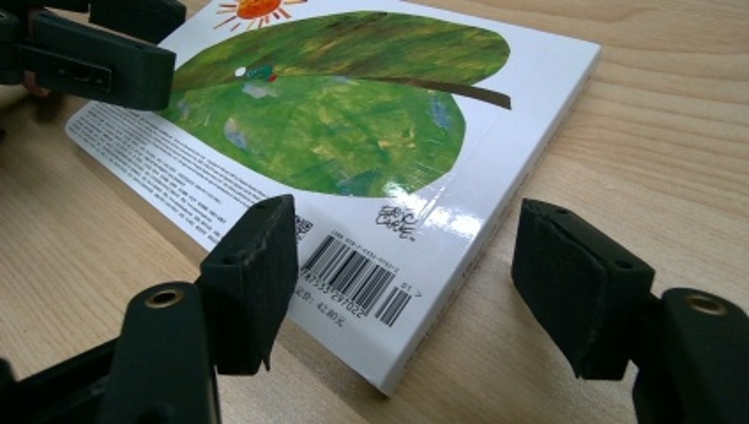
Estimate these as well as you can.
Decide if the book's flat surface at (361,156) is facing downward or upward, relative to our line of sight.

up

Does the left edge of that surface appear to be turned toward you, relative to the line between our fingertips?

no

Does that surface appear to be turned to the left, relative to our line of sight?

yes

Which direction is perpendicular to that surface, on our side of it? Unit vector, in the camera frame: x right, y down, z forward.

x=-0.21, y=-0.48, z=-0.85

